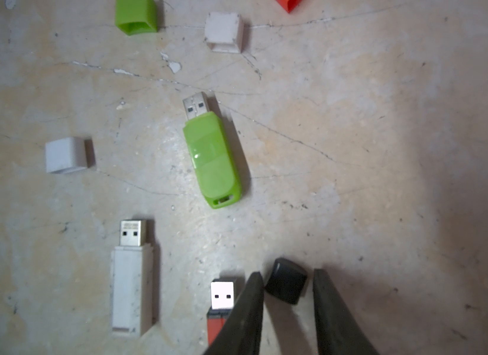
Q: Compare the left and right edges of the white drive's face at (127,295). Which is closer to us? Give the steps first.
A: Normal (right, down, forward): (-0.28, -0.04, -0.96)
Result: The right edge
